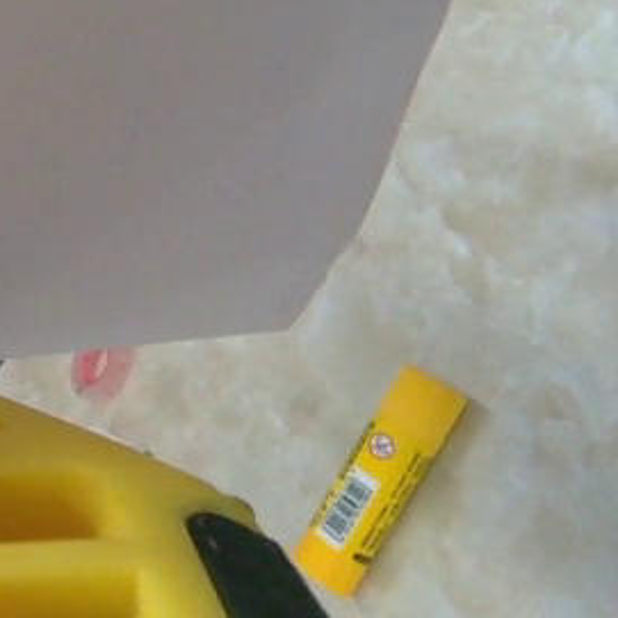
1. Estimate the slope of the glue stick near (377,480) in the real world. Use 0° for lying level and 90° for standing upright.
0°
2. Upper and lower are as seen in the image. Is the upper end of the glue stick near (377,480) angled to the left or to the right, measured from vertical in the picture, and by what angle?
to the right by 30°
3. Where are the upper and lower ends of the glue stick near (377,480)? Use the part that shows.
(436,380) and (317,582)
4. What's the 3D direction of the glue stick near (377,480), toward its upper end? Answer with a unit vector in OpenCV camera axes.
x=0.49, y=-0.87, z=-0.05
